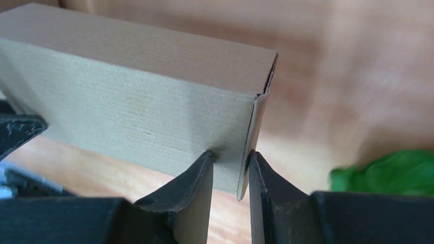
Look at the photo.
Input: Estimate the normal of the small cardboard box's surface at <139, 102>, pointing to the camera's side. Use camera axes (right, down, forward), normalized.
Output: x=-0.32, y=0.60, z=-0.73
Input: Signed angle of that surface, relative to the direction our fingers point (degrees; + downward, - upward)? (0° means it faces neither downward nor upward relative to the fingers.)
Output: -10
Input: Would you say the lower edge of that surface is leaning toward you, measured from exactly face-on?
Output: No
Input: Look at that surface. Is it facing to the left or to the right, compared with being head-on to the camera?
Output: To the left
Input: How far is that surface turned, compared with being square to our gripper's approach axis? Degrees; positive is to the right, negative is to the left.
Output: -16
